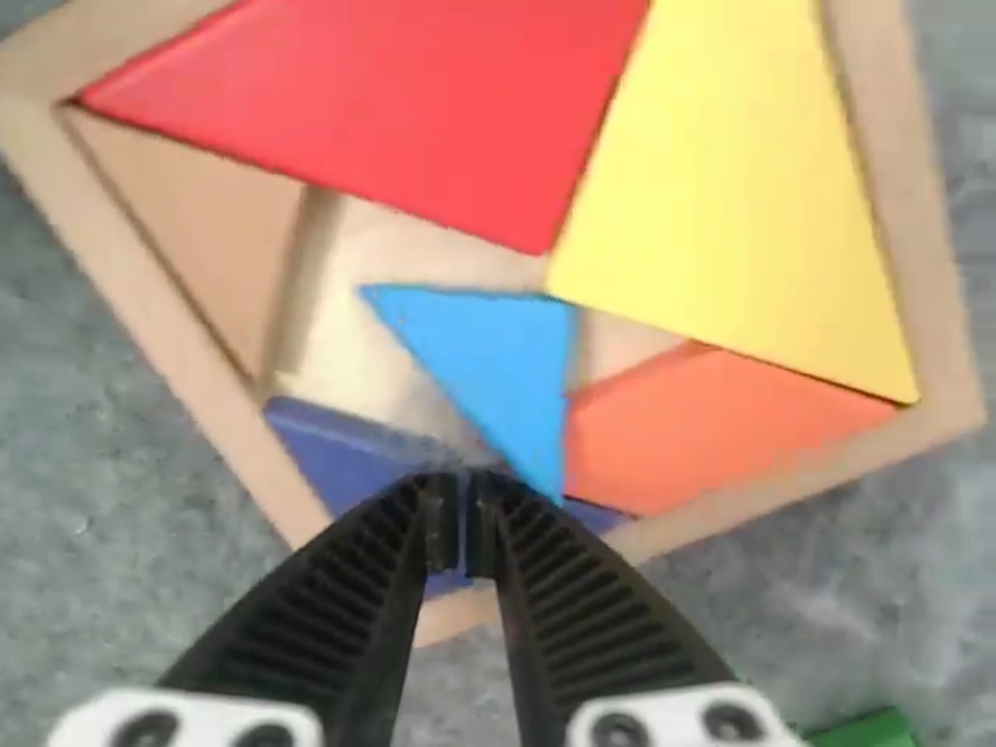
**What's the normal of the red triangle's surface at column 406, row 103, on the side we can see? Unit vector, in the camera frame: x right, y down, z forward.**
(0.02, 0.39, -0.92)

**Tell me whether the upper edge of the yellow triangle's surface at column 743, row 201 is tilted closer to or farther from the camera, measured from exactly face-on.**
Closer to the camera

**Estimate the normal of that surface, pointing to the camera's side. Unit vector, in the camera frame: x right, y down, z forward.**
(0.03, 0.40, -0.92)

